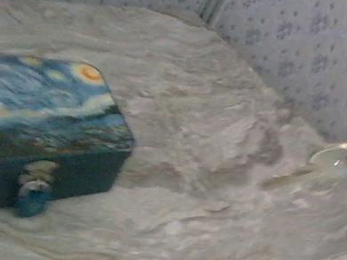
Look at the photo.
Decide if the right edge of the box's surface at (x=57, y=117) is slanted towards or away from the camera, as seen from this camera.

away

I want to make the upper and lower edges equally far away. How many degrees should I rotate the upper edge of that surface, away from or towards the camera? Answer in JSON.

{"turn": "towards", "degrees": 45}

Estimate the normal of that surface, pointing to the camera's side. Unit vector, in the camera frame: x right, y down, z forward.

[0.39, -0.67, -0.63]

